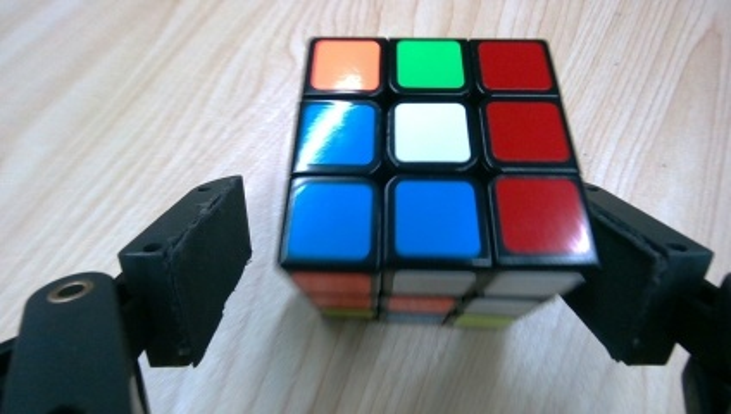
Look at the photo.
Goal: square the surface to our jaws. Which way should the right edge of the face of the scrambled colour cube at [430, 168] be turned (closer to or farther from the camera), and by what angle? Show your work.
Normal (right, down, forward): (-0.01, -0.38, -0.93)
Line between the fingertips: (1.00, 0.00, 0.00)
Result: turn it farther from the camera by 1 degree
